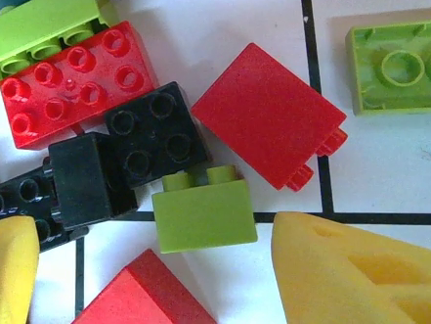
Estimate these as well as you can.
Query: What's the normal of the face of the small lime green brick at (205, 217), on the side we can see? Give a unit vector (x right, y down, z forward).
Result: x=-0.08, y=0.00, z=-1.00
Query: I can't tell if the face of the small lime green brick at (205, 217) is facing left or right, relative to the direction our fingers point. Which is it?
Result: left
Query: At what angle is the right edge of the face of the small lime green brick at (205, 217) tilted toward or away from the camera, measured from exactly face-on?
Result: toward by 6°
